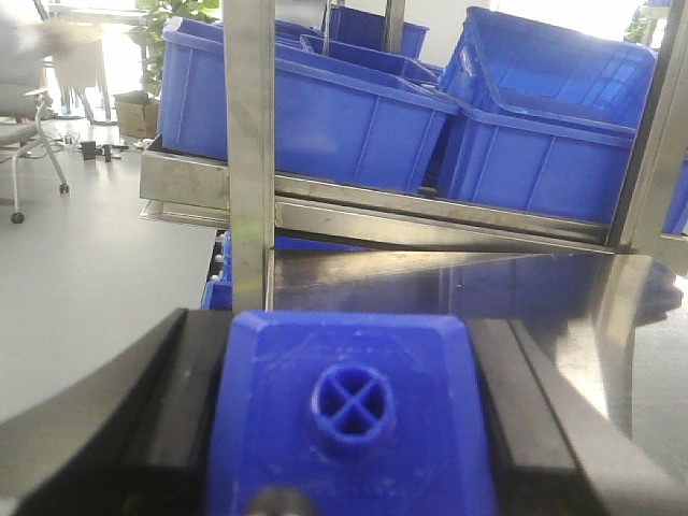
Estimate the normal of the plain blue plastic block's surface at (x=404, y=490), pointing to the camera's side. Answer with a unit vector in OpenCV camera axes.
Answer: x=0.08, y=-0.56, z=-0.83
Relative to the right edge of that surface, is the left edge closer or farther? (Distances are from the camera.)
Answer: Closer
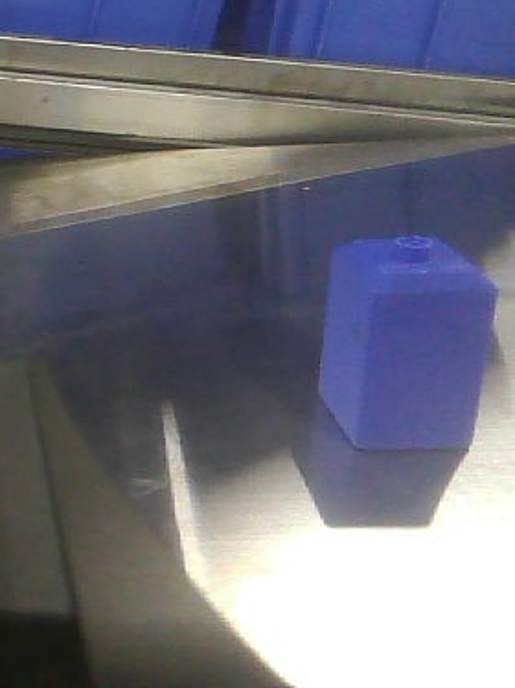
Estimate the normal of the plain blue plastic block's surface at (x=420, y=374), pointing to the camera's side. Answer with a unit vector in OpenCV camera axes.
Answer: x=0.25, y=0.46, z=-0.85
